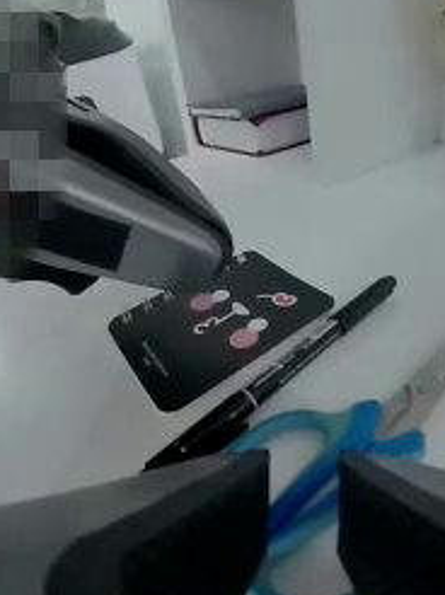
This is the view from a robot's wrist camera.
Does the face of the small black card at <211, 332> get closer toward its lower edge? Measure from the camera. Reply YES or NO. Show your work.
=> Normal (right, down, forward): x=-0.22, y=-0.77, z=-0.60
Result: YES
